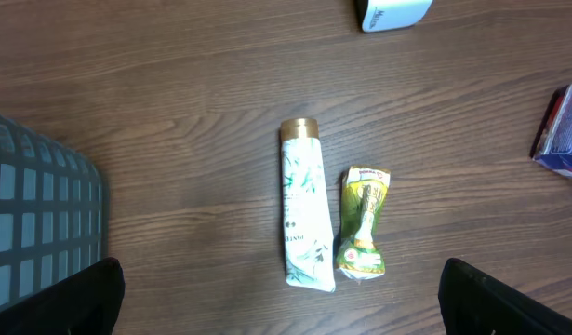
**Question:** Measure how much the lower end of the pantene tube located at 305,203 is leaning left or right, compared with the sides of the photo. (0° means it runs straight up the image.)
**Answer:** Right by 3°.

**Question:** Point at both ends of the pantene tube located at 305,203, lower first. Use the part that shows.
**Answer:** 310,292 and 300,118

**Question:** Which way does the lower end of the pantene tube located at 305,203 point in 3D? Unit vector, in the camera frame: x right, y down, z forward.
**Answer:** [0.05, 0.99, -0.13]

